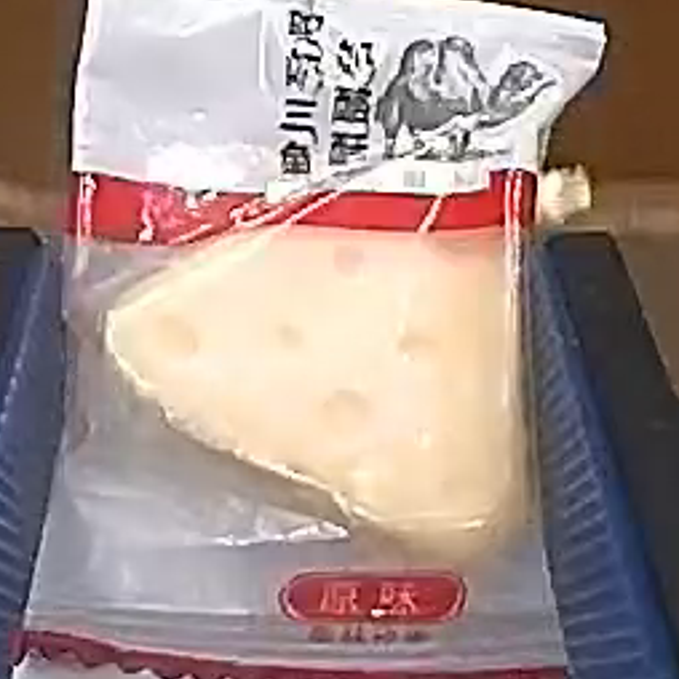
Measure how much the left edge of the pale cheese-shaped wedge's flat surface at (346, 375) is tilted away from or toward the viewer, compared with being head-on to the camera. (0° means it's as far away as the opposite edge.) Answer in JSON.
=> {"direction": "toward", "degrees": 1}
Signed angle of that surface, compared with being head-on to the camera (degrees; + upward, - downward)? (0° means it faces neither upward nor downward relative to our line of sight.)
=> 18
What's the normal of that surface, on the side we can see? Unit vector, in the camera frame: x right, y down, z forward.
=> [0.01, -0.34, -0.94]
